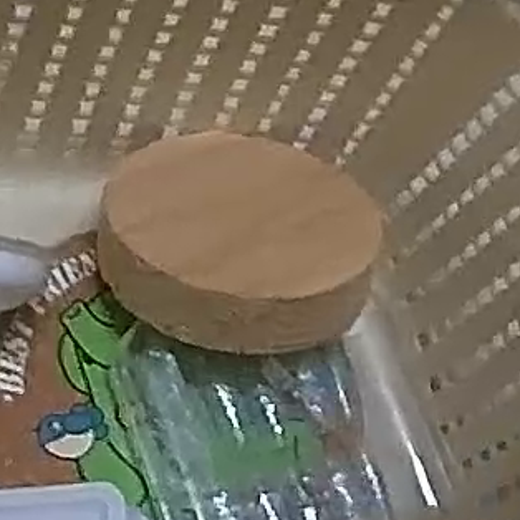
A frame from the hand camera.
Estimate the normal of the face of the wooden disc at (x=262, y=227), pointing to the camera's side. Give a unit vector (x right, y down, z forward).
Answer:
(0.19, -0.76, -0.62)
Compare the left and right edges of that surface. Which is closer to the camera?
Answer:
The left edge
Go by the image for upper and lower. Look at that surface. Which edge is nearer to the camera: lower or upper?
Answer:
The lower edge
